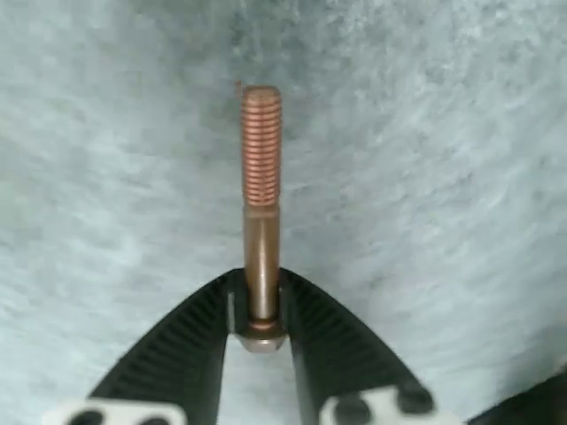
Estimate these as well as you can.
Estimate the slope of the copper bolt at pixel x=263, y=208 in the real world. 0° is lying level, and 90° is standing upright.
8 degrees.

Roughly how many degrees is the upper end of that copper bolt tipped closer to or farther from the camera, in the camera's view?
Closer by 23 degrees.

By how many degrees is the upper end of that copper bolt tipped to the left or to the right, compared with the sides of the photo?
Right by 1 degree.

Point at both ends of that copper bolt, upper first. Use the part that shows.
x=264, y=86 and x=261, y=329

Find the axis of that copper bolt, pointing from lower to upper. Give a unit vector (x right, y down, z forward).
[0.03, -0.93, -0.37]

